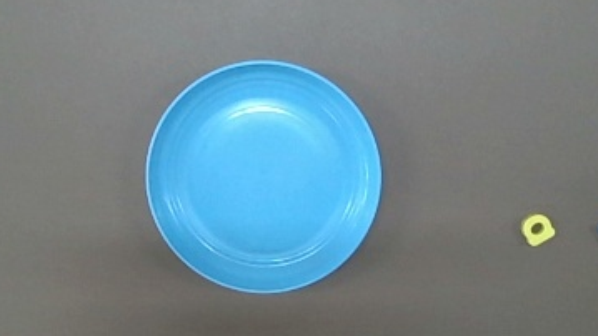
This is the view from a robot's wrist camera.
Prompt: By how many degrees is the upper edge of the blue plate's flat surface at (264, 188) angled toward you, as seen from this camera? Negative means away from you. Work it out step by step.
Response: Normal (right, down, forward): (0.03, 0.10, -0.99)
Result: 8

